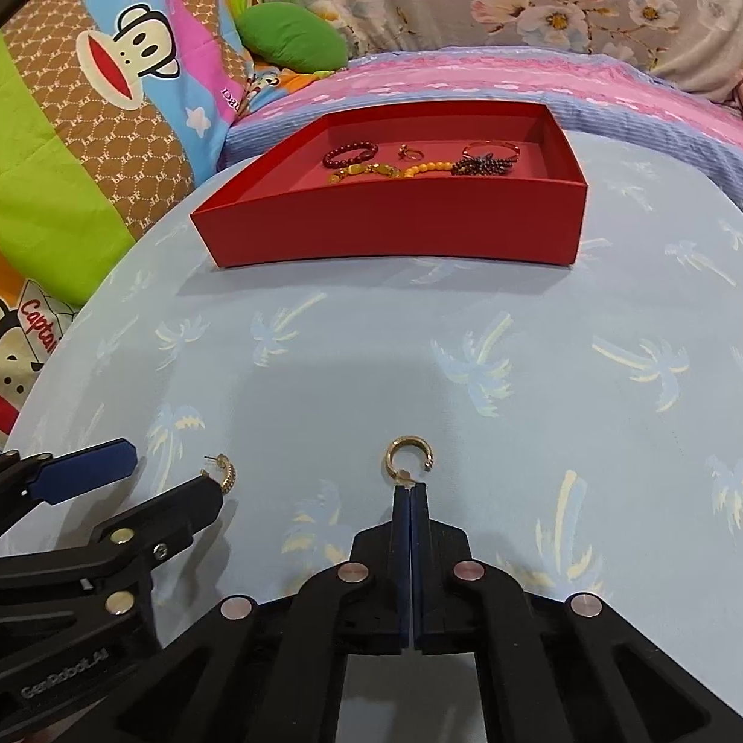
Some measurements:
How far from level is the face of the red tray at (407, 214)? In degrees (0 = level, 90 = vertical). 89°
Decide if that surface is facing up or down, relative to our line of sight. down
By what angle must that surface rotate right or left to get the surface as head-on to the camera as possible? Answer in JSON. {"turn": "right", "degrees": 14}
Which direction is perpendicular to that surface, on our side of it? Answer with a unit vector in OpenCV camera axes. (-0.25, 0.80, -0.54)
